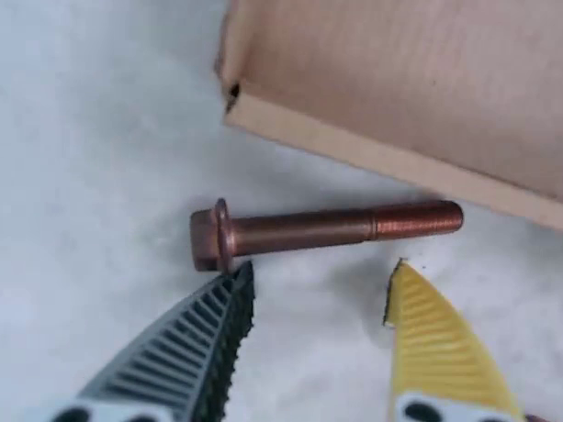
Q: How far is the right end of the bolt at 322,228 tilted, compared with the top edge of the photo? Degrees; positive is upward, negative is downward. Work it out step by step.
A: Ends: right 463,213; left 190,243
Result: 6
